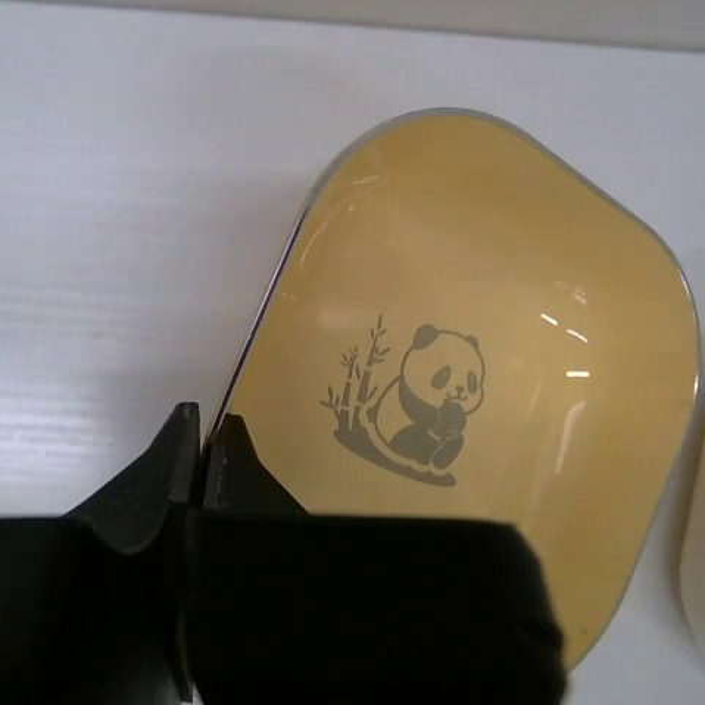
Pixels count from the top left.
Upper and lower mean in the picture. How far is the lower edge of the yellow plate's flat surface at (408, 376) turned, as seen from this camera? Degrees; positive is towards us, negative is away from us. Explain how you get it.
Normal (right, down, forward): (0.39, 0.09, -0.92)
Result: -8

